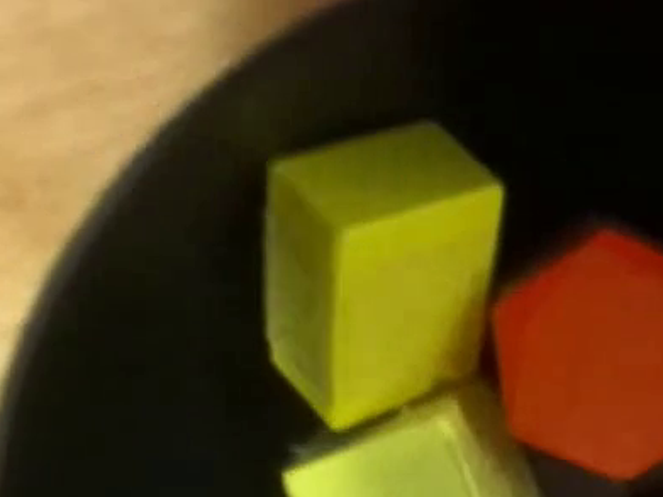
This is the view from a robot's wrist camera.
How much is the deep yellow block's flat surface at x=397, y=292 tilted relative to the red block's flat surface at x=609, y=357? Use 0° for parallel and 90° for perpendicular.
40 degrees
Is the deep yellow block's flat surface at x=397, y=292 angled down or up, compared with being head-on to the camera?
Down
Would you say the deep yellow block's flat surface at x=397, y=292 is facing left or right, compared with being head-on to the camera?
Right
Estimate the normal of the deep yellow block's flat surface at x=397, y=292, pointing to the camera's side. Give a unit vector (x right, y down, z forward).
[0.49, 0.50, -0.72]
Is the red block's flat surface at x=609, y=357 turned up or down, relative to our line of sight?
Down
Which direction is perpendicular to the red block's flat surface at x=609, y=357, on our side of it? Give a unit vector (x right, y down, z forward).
[-0.10, 0.24, -0.97]
